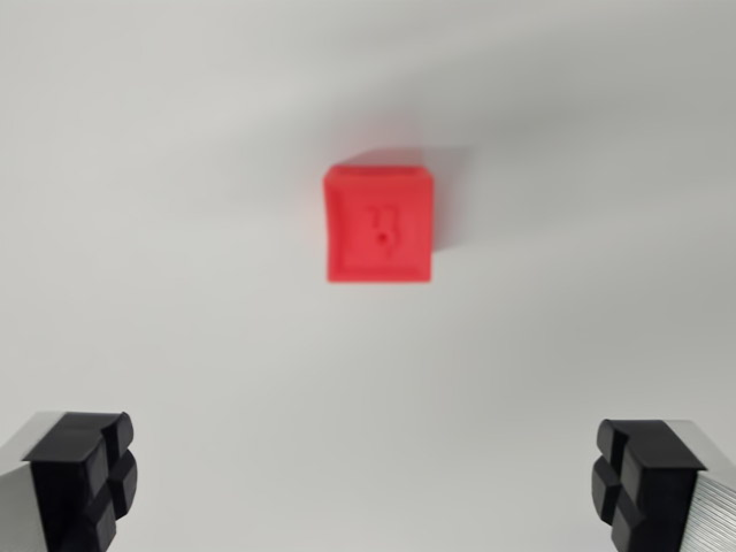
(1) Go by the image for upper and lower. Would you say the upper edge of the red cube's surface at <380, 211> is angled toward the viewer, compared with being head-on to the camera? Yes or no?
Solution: Yes.
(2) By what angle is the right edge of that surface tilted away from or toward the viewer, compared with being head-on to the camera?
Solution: Toward by 1°.
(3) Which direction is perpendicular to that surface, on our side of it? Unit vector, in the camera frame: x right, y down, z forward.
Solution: x=-0.03, y=0.29, z=-0.96
